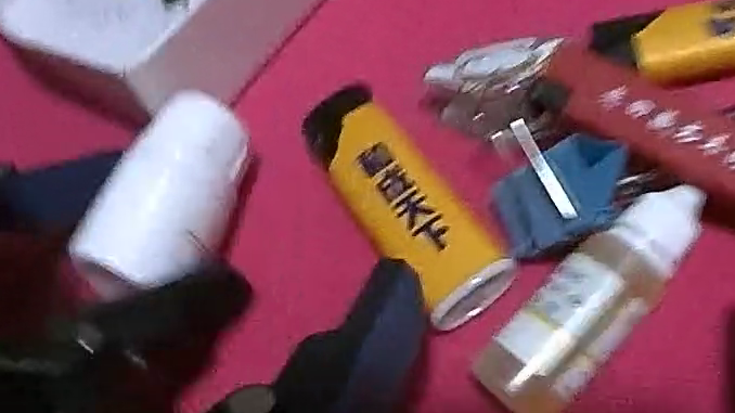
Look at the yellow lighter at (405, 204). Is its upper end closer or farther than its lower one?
Farther
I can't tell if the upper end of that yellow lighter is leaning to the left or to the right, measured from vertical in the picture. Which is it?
To the left
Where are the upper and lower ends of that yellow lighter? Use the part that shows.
(325, 98) and (489, 306)
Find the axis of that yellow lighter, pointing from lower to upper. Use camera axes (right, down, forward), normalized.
(-0.45, -0.62, 0.65)
